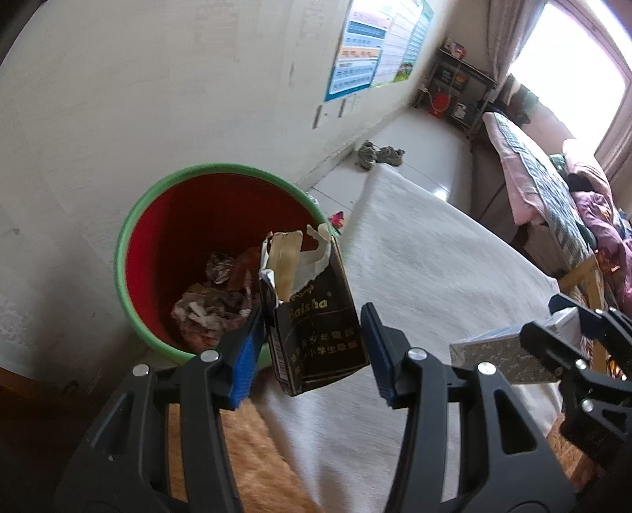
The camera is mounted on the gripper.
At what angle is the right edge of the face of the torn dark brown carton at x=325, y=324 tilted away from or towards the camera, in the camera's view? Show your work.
Normal (right, down, forward): (0.03, 0.03, -1.00)
Result: 4 deg away from the camera.
